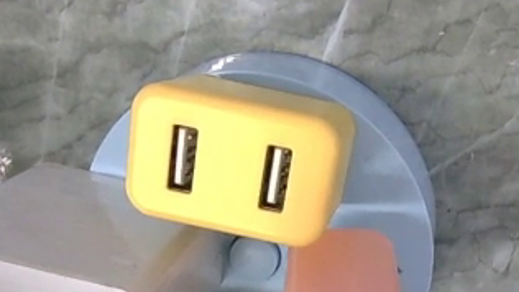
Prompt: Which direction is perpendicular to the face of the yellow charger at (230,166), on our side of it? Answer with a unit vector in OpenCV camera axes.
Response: [-0.20, 0.14, -0.97]

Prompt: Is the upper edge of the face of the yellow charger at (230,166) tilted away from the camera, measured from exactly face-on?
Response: No.

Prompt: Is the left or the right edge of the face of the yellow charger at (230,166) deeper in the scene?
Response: Left.

